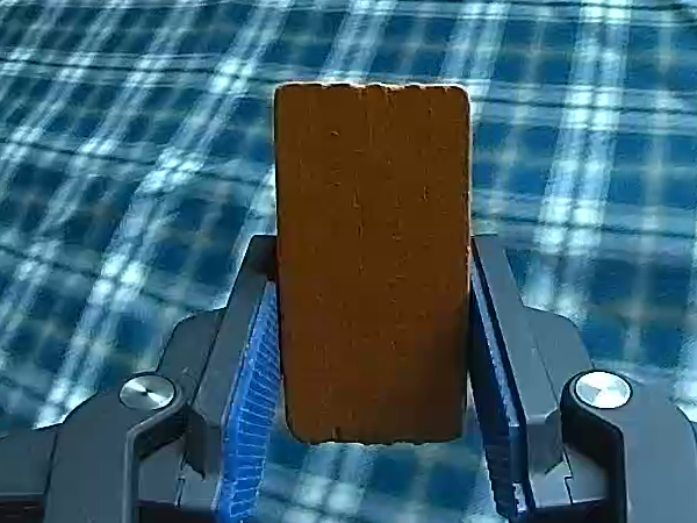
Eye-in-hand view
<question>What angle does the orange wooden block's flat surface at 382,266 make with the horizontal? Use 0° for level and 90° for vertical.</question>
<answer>43°</answer>
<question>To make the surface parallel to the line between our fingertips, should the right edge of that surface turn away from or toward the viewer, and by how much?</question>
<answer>turn it 1° away from the viewer</answer>
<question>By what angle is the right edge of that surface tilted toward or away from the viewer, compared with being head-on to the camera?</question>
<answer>1° toward</answer>
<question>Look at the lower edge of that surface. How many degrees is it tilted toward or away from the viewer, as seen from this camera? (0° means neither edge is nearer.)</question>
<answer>15° away</answer>
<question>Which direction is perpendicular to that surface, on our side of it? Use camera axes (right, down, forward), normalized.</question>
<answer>[-0.07, 0.24, -0.97]</answer>
